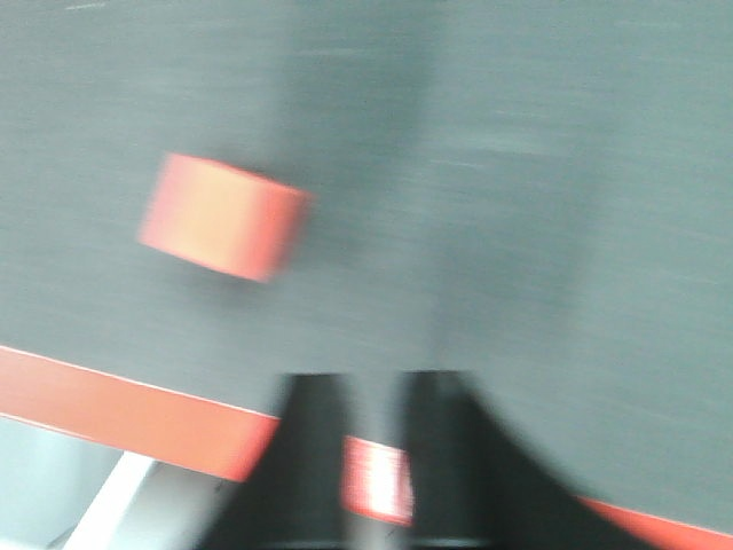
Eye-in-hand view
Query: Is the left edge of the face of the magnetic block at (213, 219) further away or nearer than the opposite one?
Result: further away
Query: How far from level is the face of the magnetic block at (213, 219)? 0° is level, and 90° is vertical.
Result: 1 degree
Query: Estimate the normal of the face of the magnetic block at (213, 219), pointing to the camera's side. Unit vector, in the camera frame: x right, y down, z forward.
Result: [-0.09, 0.08, -0.99]
